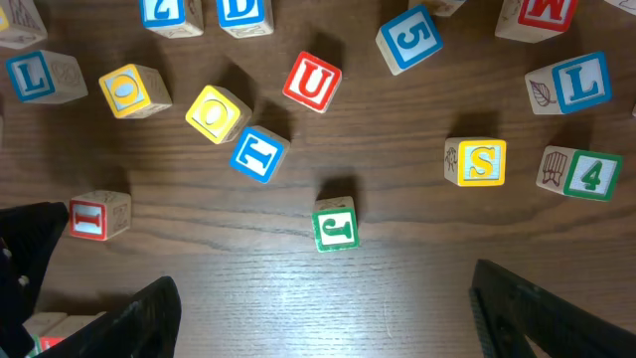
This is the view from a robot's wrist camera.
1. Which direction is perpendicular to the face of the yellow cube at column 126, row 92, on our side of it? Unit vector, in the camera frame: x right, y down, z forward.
[-0.08, 0.20, -0.98]
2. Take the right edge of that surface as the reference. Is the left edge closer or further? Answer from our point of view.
Further.
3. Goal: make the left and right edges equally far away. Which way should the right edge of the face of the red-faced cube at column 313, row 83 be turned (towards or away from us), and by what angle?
Turn it 6° away from us.
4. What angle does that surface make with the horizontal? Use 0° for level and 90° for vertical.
1°.
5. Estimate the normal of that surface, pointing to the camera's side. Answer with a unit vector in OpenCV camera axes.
[-0.09, 0.17, -0.98]
